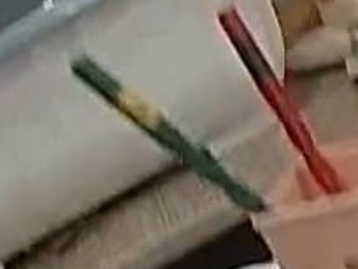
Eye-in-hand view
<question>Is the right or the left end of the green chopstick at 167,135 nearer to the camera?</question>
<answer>left</answer>
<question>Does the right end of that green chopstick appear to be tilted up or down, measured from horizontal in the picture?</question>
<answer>down</answer>
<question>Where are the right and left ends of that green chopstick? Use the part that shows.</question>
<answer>263,211 and 72,58</answer>
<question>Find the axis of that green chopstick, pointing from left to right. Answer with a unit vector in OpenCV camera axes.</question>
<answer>(0.77, 0.61, 0.16)</answer>
